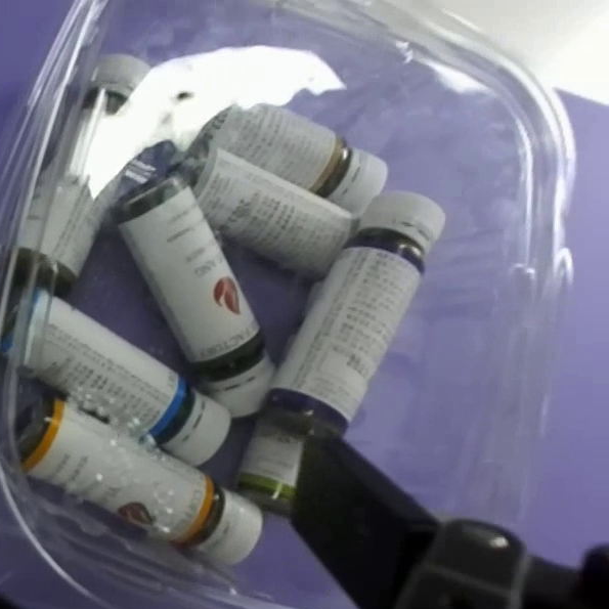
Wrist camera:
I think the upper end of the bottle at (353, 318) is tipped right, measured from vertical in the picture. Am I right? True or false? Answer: True.
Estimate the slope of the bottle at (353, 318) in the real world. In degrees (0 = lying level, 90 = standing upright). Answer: 0 degrees.
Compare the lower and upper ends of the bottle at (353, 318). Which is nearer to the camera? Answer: The lower end.
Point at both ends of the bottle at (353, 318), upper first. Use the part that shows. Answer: (418, 194) and (294, 432)
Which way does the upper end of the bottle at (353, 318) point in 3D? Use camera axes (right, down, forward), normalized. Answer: [0.39, -0.82, 0.43]
